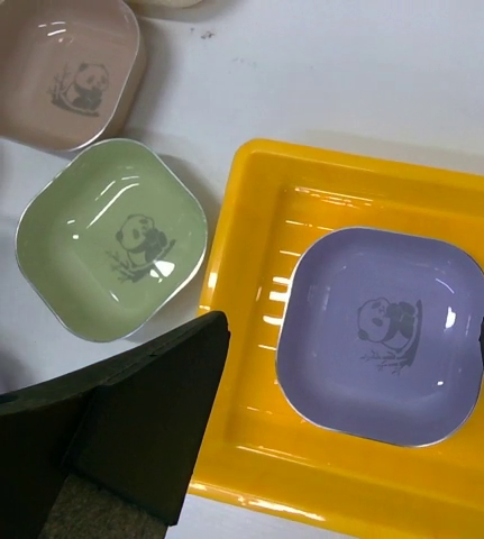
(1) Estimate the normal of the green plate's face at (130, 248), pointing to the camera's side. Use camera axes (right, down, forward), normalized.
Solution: (-0.35, -0.11, -0.93)
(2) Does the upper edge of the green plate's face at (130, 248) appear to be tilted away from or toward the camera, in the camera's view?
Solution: away
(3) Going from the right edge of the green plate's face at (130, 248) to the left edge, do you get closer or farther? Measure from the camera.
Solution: farther
